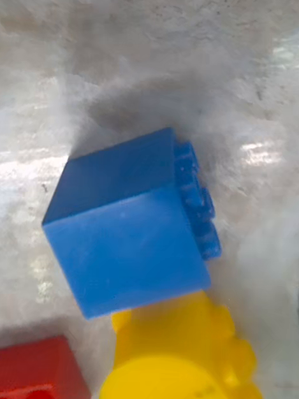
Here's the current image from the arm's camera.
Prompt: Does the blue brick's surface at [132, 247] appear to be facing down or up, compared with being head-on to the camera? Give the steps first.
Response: Normal (right, down, forward): [-0.06, 0.55, -0.83]
Result: down

